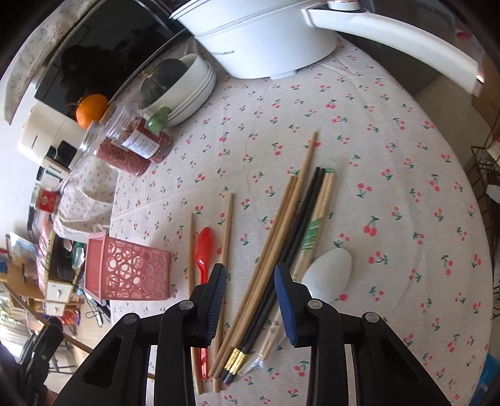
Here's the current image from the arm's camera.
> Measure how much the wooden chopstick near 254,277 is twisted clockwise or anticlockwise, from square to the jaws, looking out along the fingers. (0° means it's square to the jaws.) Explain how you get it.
Ends: upper 292,175; lower 211,376
Axis, lower to upper (right, down, forward): [0.36, -0.91, 0.18]
Fingers: [0.01, -0.17, 0.99]
Result: clockwise by 22°
